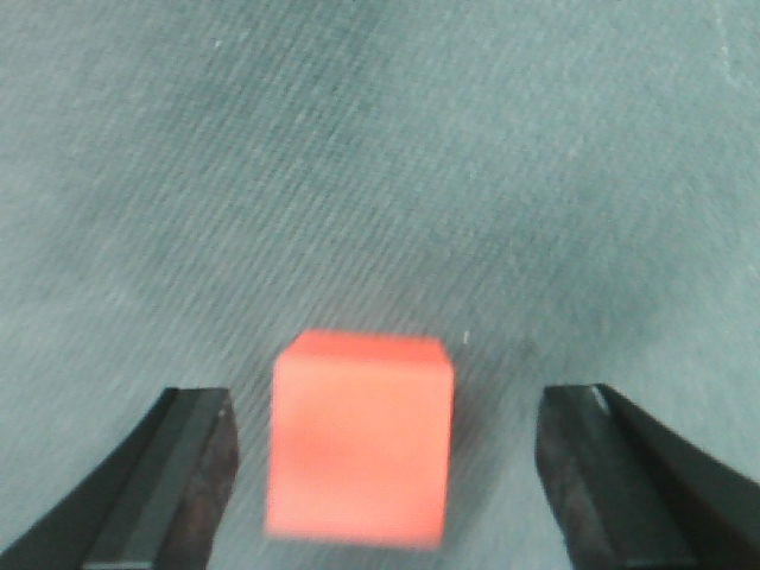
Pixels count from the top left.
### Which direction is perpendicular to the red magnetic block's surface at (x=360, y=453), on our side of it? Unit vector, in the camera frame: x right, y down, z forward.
[-0.02, -0.01, -1.00]

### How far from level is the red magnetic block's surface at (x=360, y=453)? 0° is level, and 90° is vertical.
5 deg

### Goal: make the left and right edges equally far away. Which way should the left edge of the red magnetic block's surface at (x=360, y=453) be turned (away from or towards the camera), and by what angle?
Turn it 3 deg towards the camera

